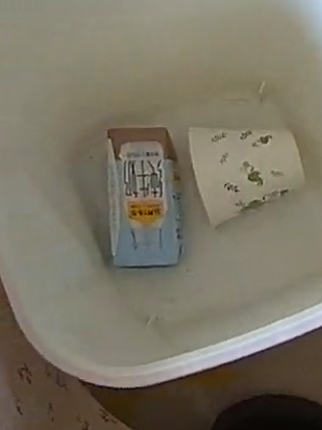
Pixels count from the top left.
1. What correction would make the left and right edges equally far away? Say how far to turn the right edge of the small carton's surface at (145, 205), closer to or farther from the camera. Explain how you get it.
Normal (right, down, forward): (-0.02, -0.17, -0.99)
Result: Turn it farther from the camera by 3 degrees
